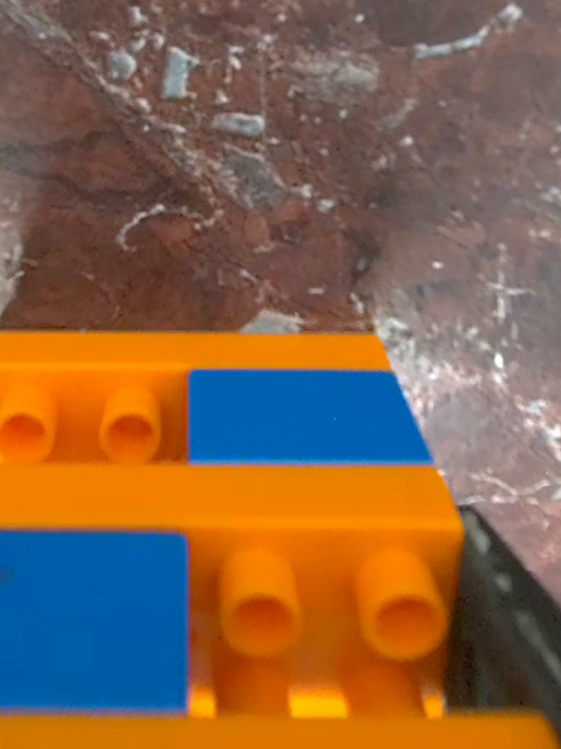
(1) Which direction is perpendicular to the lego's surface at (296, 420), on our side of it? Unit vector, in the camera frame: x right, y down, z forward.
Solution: x=0.04, y=-0.80, z=-0.60
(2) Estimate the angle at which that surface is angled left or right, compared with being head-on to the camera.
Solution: right by 4 degrees
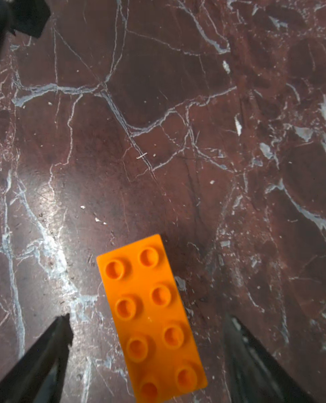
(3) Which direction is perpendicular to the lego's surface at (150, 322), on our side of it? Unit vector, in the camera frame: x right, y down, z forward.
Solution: x=0.02, y=-0.18, z=-0.98
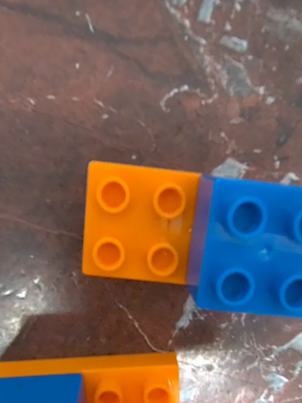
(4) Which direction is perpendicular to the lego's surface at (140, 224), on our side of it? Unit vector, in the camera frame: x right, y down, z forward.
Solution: x=0.03, y=0.11, z=-0.99
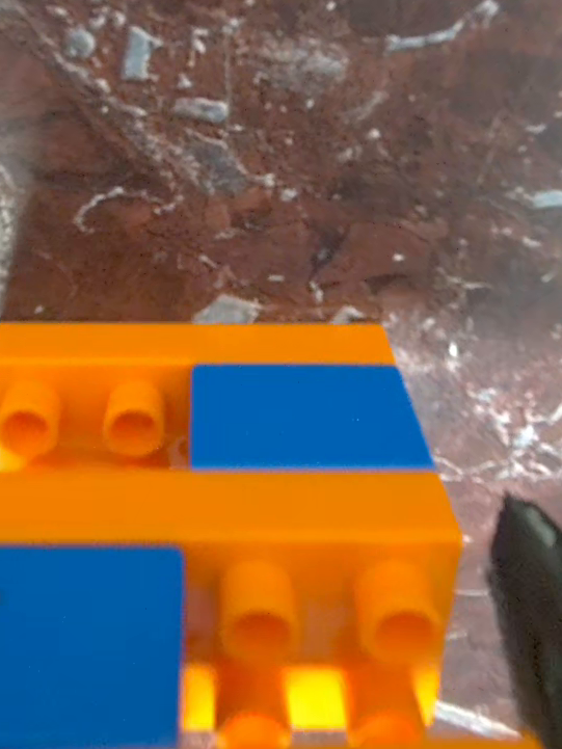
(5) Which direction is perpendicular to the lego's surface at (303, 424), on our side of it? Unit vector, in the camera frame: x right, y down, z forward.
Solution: x=0.12, y=-0.69, z=-0.71
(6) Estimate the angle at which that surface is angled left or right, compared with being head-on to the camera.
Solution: right by 11 degrees
